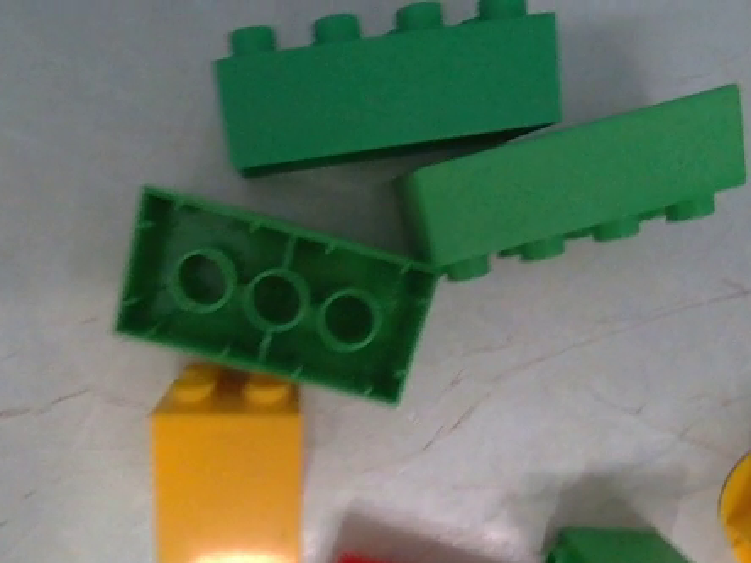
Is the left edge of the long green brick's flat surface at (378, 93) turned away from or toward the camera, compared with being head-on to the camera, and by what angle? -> 5° toward the camera
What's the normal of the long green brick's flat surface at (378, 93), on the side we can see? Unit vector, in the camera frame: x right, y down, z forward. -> [0.09, 0.07, -0.99]
